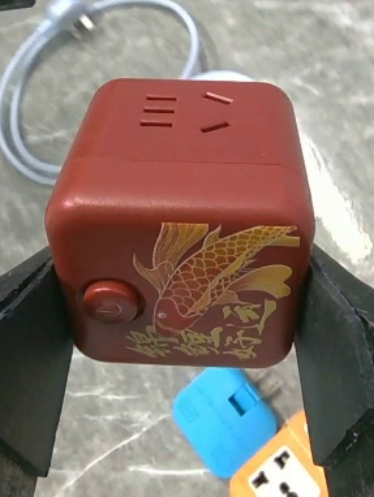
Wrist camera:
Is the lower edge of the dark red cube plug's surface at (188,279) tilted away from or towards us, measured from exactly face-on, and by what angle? away by 48 degrees
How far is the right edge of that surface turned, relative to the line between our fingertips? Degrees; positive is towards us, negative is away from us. 2
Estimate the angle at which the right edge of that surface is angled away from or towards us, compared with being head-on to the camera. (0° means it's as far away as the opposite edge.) towards by 5 degrees
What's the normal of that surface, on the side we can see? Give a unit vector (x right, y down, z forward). (-0.06, 0.70, -0.71)
